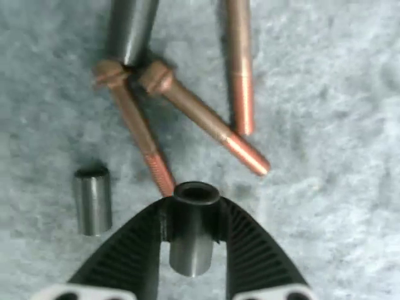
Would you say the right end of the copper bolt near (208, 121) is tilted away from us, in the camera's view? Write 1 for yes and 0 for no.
1
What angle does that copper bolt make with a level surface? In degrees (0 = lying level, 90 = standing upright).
6°
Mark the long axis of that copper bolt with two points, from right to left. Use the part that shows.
(267, 172) and (146, 68)
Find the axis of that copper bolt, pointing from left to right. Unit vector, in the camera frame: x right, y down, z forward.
[0.75, 0.61, 0.24]
